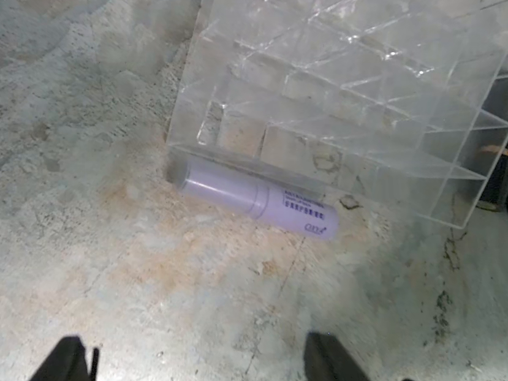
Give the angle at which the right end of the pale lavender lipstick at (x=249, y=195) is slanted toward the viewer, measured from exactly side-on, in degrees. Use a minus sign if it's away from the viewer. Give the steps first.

Ends: right (x=337, y=229); left (x=167, y=164)
Axis, left to right (right, down, forward): [0.84, 0.30, 0.45]
Result: -27

